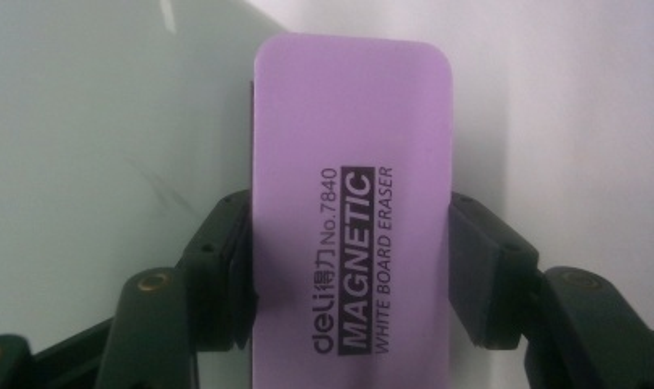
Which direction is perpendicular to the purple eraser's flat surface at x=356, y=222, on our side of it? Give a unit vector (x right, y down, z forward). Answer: x=0.14, y=-0.05, z=-0.99
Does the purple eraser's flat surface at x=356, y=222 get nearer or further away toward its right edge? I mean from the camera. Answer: Further away
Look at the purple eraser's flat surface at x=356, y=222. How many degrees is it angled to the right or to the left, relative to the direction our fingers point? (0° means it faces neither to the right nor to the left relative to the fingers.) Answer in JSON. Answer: {"direction": "right", "degrees": 6}
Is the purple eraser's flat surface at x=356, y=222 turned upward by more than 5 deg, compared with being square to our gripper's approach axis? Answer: Yes
